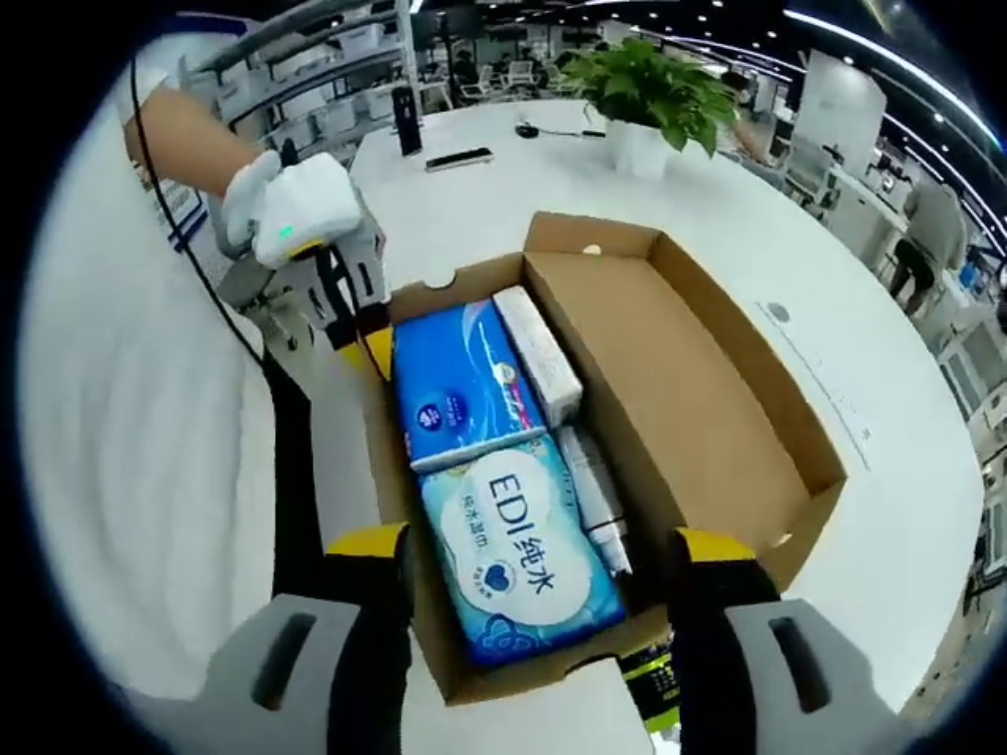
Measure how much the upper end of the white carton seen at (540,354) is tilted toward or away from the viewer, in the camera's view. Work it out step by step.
Ends: upper (508,287); lower (571,420)
Axis, lower to upper (right, down, forward): x=-0.30, y=-0.79, z=0.53
Result: Away from the viewer by 35°.
